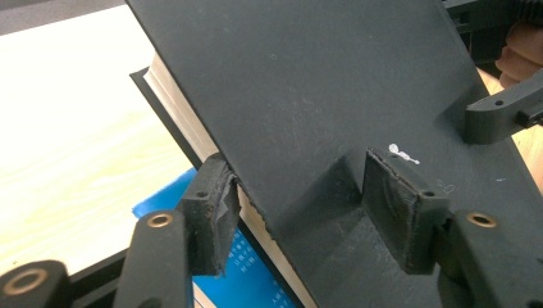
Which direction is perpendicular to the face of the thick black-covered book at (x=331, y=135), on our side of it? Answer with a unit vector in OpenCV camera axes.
x=0.33, y=-0.12, z=-0.94

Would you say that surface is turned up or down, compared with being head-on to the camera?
Up.

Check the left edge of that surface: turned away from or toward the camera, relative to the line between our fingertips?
Toward the camera.

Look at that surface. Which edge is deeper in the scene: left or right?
The right edge.

